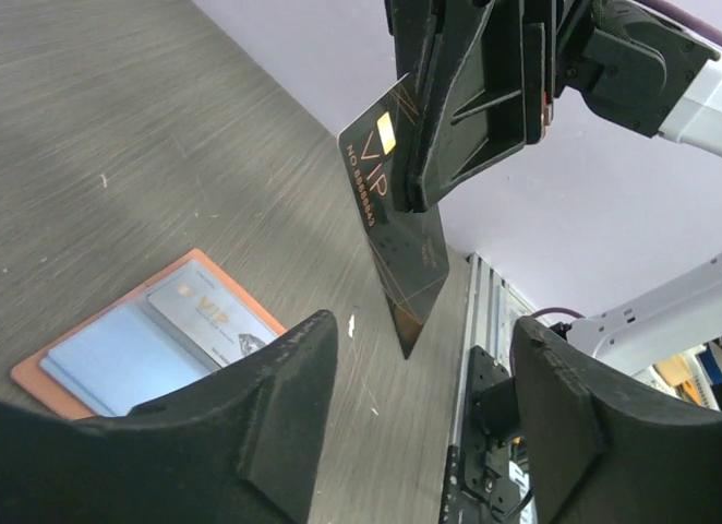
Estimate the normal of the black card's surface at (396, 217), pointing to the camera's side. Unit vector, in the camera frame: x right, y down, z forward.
x=0.85, y=0.05, z=-0.52
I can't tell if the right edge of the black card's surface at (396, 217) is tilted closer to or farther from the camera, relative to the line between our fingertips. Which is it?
farther from the camera
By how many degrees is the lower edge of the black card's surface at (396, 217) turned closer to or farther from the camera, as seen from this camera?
farther from the camera by 1 degree
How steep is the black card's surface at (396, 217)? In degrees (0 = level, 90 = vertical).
36 degrees
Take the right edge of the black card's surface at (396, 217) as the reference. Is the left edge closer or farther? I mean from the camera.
closer
